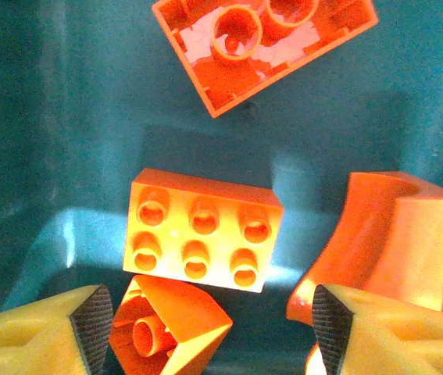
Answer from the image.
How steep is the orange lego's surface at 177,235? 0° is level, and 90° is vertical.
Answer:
2 degrees.
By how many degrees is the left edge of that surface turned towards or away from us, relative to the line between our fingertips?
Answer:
Away from us by 1 degree.
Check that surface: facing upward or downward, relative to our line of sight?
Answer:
Downward.
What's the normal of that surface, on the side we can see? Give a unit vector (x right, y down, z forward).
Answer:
x=0.02, y=0.25, z=-0.97
